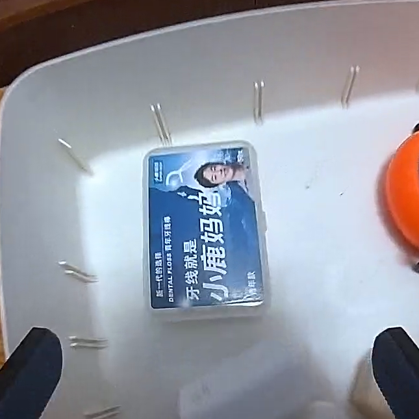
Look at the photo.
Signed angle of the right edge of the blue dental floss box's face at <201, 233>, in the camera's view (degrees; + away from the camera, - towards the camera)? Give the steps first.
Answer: Normal (right, down, forward): [-0.08, -0.34, -0.94]
Result: -6
